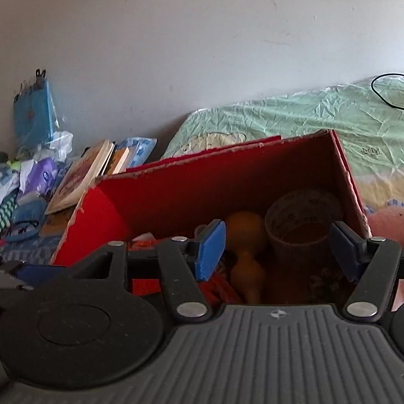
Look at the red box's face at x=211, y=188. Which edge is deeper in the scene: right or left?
left
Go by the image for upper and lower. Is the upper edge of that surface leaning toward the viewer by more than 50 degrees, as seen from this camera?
nope
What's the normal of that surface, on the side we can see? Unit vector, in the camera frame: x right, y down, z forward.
x=-0.17, y=0.69, z=-0.70
